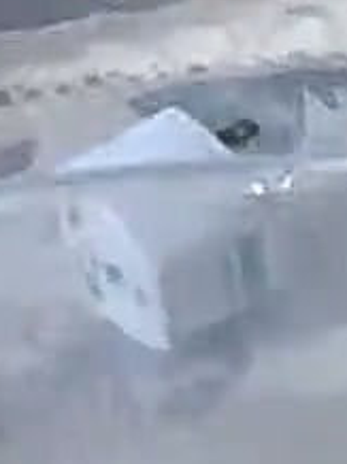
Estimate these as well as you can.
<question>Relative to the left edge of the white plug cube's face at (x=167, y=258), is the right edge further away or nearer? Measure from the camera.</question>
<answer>nearer</answer>
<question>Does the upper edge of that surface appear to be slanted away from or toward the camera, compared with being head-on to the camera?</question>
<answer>toward</answer>
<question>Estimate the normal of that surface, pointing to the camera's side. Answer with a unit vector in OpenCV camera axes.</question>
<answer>(-0.31, 0.56, -0.77)</answer>
